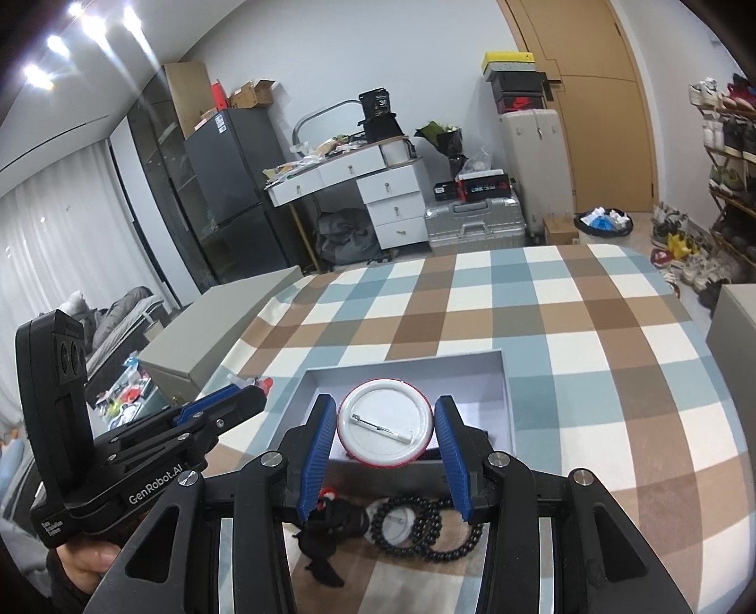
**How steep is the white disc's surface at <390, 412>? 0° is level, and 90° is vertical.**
22°

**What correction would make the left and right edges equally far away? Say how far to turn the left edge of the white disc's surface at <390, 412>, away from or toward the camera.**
Turn it 4° toward the camera

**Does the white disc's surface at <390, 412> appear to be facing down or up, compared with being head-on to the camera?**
Up

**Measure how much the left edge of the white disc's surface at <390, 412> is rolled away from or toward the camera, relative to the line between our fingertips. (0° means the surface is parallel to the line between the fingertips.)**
4° away

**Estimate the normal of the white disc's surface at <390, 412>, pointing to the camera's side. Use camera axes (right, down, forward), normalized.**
x=-0.09, y=-0.65, z=-0.75

